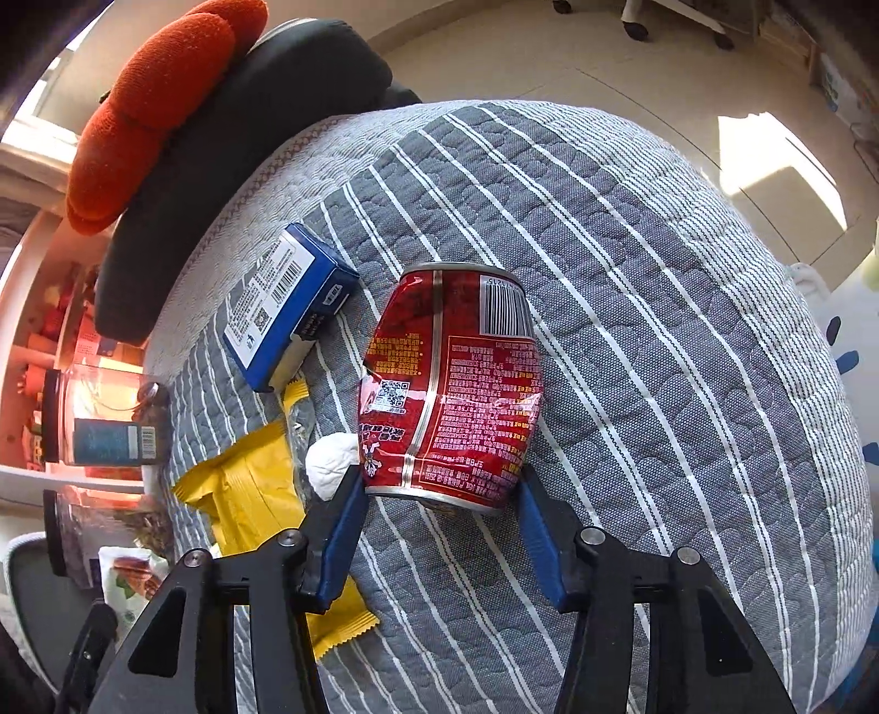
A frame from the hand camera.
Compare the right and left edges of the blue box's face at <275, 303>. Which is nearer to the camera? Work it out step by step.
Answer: Normal (right, down, forward): [-0.33, -0.09, -0.94]
Result: the right edge
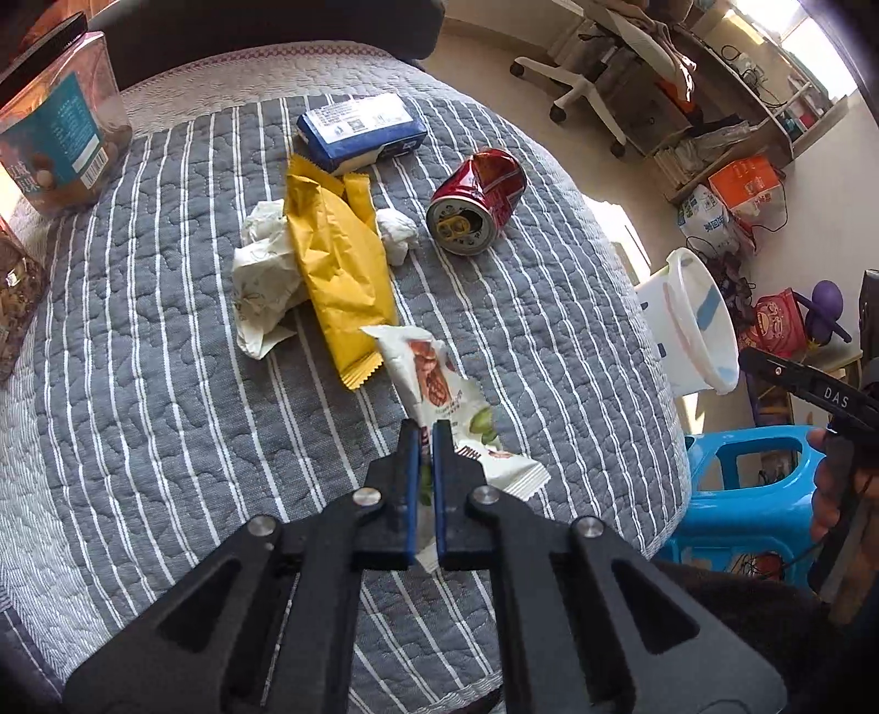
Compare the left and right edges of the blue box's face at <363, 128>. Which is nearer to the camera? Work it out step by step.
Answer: Normal (right, down, forward): [0.40, -0.11, -0.91]
Result: the left edge
